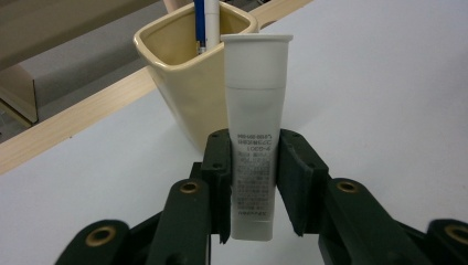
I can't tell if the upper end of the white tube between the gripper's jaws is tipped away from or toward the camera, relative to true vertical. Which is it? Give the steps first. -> Ends: upper (256, 33); lower (253, 240)
Axis, lower to upper (right, down, forward): x=-0.02, y=-0.95, z=-0.32
Up: x=-0.16, y=-0.61, z=-0.77
Result: Away from the camera.
